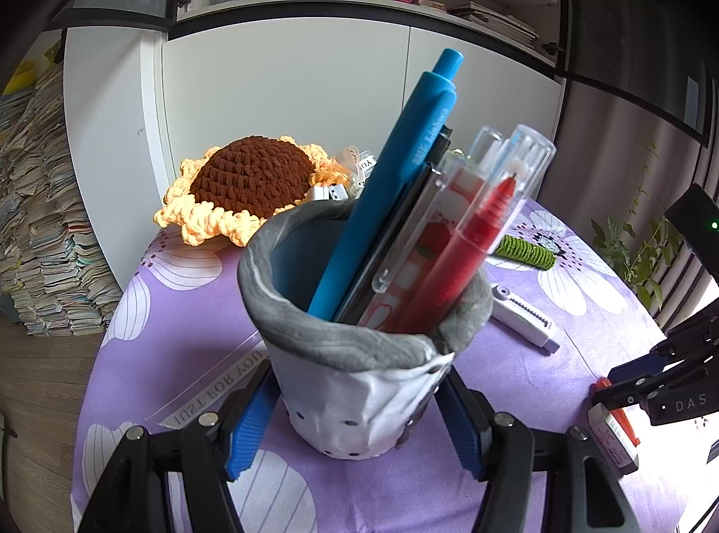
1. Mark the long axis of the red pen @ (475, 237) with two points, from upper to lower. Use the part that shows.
(537, 132) and (403, 339)
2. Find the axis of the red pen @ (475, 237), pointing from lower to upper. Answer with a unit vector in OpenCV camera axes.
(0.42, -0.80, -0.42)
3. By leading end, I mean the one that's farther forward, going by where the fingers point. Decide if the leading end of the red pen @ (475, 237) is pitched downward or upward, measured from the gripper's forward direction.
Downward
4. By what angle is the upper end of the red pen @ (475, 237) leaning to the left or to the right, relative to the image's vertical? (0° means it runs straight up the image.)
33° to the right
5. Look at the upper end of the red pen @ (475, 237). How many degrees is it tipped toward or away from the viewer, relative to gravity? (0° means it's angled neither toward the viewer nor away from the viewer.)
19° away from the viewer
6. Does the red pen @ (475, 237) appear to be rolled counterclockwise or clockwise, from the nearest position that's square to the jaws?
Clockwise
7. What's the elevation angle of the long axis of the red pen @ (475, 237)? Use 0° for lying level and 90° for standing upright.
67°
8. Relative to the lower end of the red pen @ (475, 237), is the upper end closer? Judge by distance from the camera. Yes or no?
Yes
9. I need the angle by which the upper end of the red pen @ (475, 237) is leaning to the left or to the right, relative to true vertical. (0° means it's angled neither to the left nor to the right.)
15° to the right
